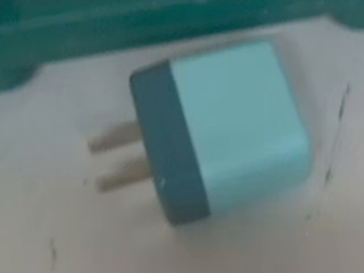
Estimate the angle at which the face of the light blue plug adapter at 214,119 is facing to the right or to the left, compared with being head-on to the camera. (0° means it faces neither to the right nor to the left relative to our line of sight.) to the left by 4°
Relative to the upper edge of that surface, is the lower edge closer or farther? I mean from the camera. closer
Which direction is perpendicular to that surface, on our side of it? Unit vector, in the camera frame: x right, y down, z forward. [-0.11, -0.43, -0.90]
